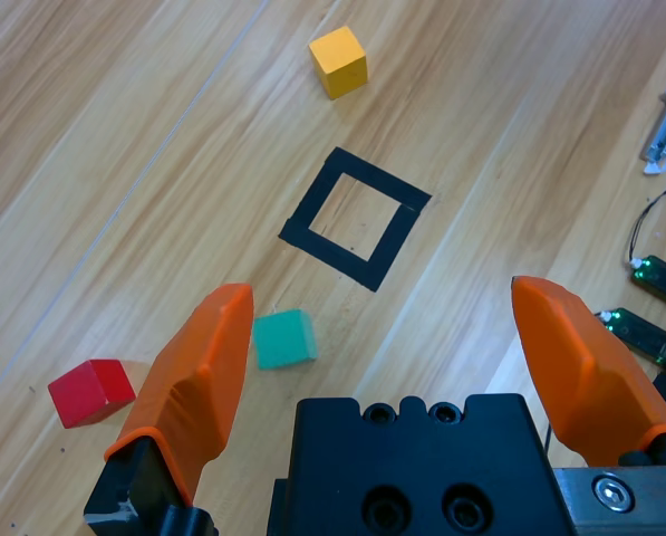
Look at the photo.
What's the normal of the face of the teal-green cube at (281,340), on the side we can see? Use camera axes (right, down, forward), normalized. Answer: x=-0.13, y=-0.22, z=-0.97
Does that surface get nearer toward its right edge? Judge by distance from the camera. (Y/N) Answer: Y
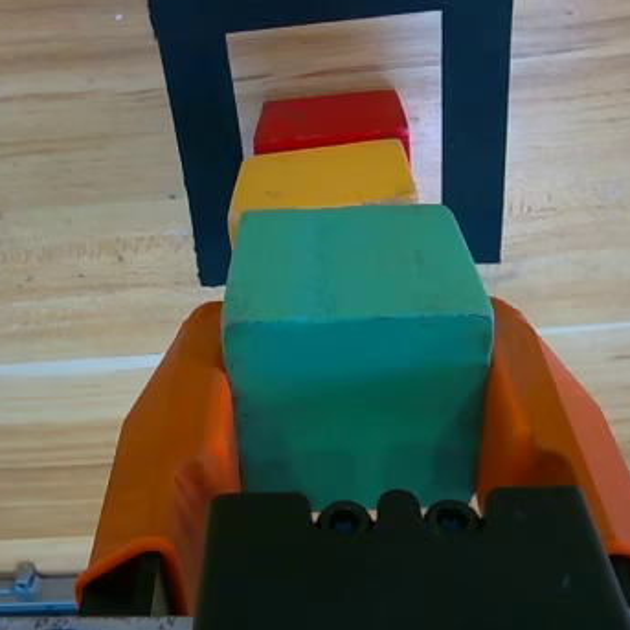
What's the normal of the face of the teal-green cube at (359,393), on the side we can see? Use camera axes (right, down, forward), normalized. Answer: x=-0.01, y=0.54, z=-0.84
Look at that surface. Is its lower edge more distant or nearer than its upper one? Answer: more distant
